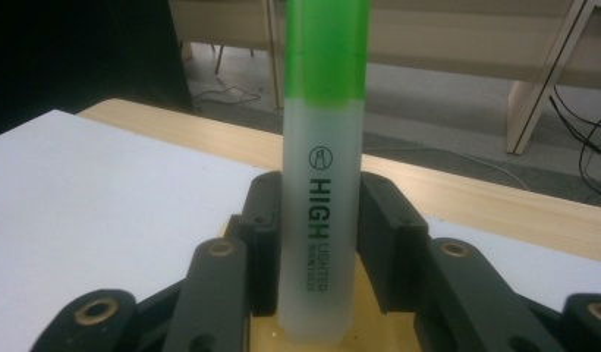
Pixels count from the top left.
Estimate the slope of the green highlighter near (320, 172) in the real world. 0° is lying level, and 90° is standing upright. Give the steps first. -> Ends: lower (315, 343); upper (324, 0)
Axis, upper to lower (right, down, forward): x=-0.01, y=0.98, z=0.18
Up: x=-0.03, y=-0.76, z=-0.65
Result: 60°.
